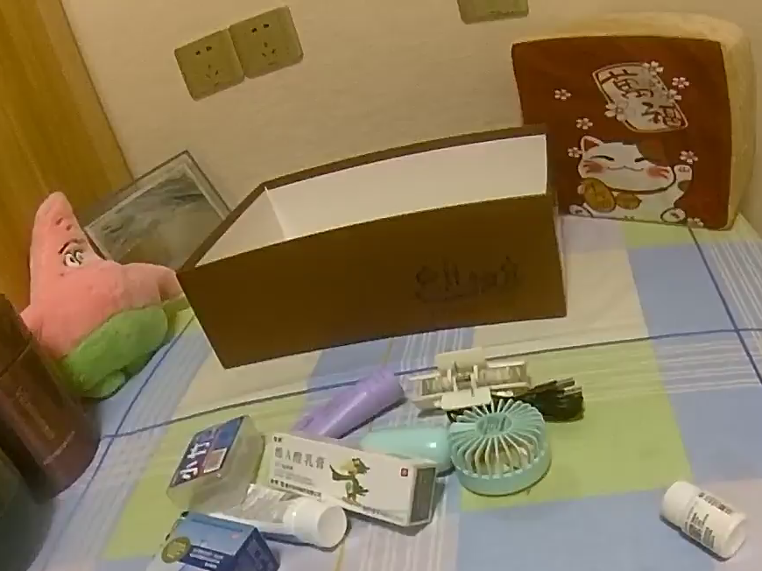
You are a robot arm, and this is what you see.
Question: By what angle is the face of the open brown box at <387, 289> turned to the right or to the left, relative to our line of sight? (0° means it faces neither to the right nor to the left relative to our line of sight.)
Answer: To the left by 12°

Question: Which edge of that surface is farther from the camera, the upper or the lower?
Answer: The lower edge

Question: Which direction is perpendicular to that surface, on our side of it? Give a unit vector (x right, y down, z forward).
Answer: x=-0.18, y=0.50, z=-0.85

